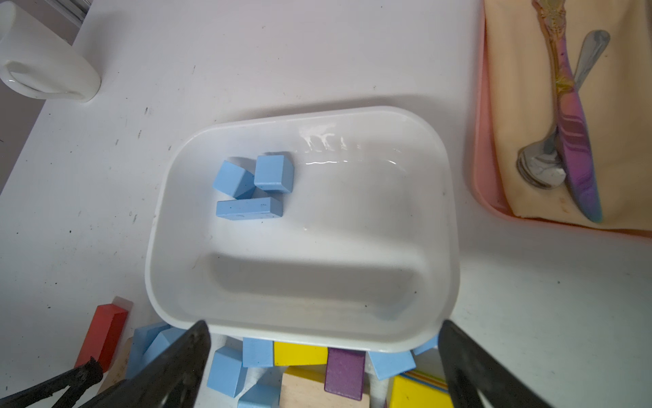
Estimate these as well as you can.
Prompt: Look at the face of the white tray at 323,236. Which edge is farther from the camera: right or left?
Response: the left edge

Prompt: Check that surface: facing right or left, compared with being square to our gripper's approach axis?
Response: left

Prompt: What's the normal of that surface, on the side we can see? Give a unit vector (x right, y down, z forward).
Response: (-0.21, -0.23, -0.95)

